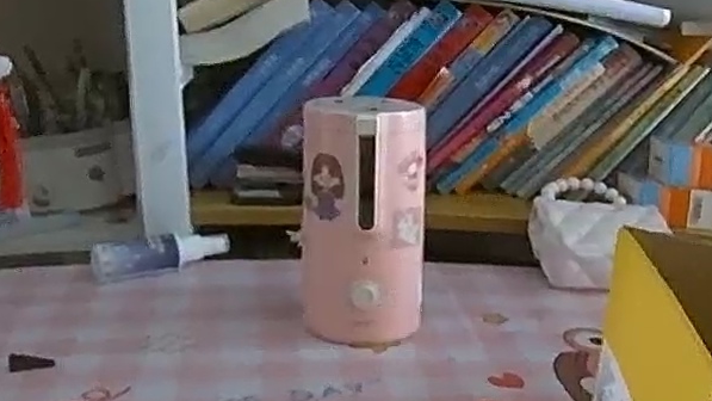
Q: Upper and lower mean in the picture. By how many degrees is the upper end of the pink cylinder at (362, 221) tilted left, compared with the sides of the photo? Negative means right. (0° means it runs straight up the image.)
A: -2
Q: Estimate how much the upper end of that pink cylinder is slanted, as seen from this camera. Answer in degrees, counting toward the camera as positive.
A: 15
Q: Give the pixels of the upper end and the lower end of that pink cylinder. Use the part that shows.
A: (366, 97) and (356, 345)
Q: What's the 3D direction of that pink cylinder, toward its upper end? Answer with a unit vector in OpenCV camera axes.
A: (0.04, -0.97, -0.23)
